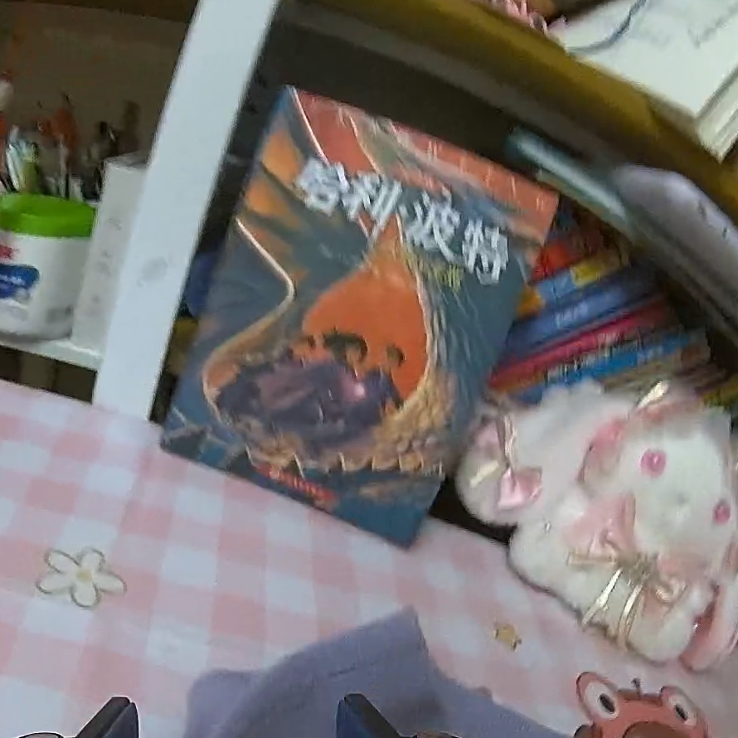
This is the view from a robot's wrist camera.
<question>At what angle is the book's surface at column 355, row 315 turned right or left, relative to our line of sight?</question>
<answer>0 deg.</answer>
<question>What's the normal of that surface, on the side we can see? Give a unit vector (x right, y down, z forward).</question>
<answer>(0.02, 0.09, -1.00)</answer>
